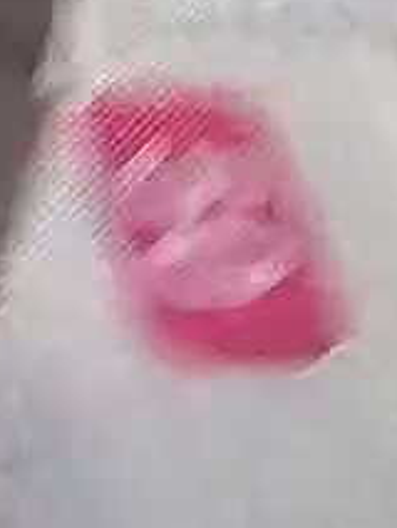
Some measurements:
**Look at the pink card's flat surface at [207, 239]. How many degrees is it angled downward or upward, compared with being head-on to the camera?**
45° up

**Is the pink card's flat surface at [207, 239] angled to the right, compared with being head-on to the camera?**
Yes

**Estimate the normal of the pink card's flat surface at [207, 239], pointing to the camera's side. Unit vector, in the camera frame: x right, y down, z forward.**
(0.29, -0.67, -0.68)

